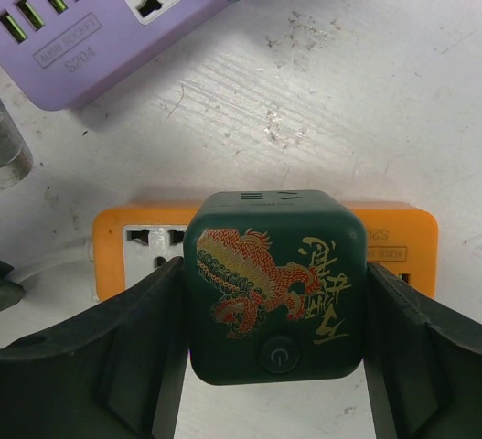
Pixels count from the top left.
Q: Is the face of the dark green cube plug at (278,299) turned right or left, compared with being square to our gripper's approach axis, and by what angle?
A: 3° right.
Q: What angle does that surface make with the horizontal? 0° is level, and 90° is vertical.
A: 5°.
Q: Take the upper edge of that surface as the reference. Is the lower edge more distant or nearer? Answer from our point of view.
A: More distant.
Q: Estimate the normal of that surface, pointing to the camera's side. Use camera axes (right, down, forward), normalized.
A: [-0.06, 0.17, -0.98]
